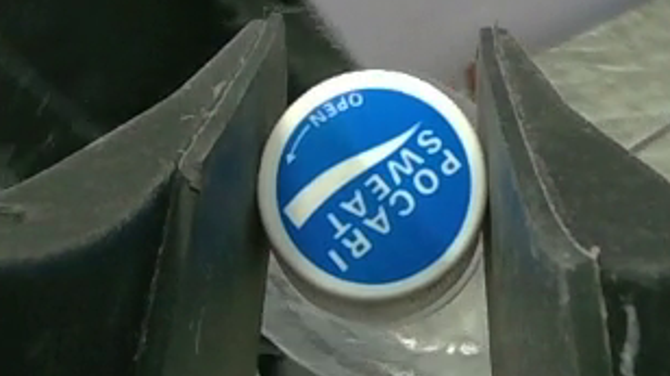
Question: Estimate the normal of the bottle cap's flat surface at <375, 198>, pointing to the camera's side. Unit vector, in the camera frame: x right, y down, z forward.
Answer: (-0.17, -0.06, -0.98)

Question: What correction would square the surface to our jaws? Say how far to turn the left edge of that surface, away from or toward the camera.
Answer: turn it toward the camera by 5°

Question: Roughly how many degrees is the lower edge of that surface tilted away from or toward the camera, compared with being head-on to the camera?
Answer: toward the camera by 3°

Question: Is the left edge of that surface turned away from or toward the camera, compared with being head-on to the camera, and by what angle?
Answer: away from the camera by 8°

